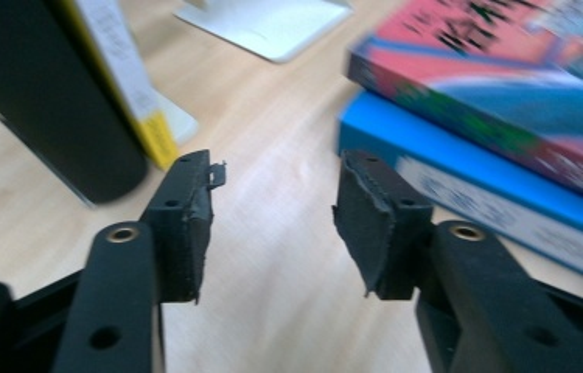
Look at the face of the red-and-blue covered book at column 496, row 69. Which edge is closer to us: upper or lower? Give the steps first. Normal (right, down, forward): (-0.06, -0.54, -0.84)
Result: lower
